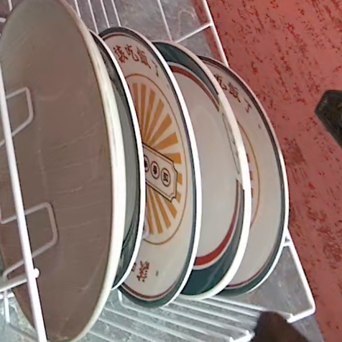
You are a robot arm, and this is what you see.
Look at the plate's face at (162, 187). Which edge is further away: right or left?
left
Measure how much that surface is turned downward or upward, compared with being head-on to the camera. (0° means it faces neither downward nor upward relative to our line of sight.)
down by 8 deg
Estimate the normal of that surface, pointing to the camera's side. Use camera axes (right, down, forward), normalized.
x=-0.76, y=0.07, z=-0.64
